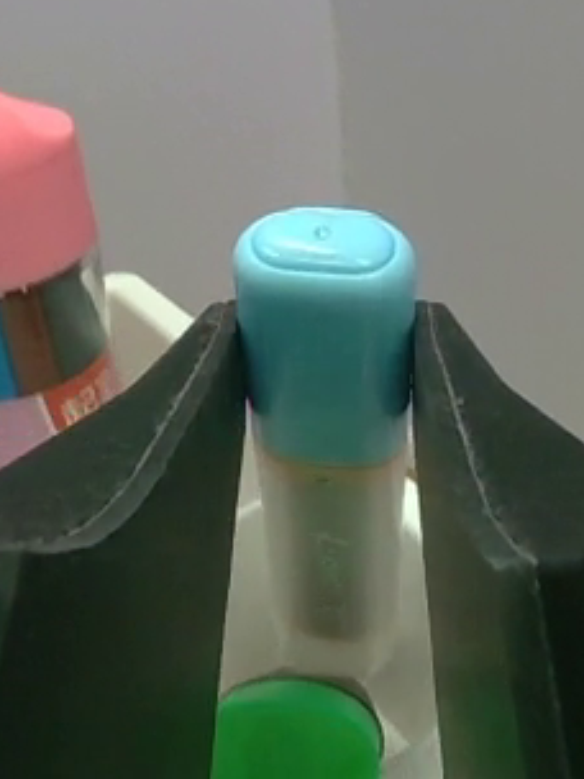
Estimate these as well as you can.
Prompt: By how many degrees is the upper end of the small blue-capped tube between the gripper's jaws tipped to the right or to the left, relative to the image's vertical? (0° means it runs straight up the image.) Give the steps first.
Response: Ends: upper (320, 208); lower (339, 679)
Result: left by 2°

